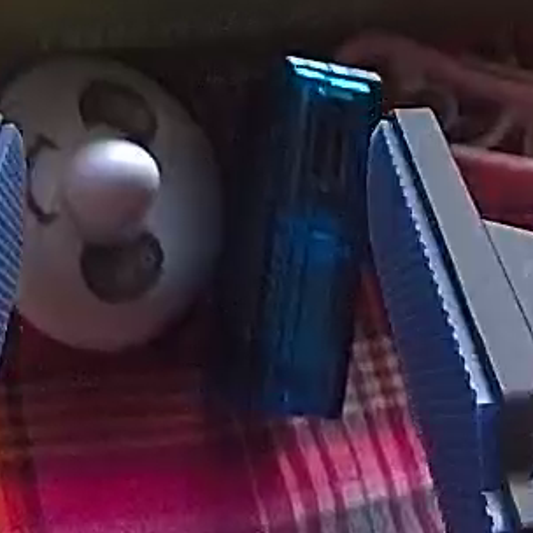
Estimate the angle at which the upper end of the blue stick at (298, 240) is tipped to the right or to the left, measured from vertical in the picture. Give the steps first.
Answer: Ends: upper (320, 59); lower (273, 420)
Result: 7 degrees to the right.
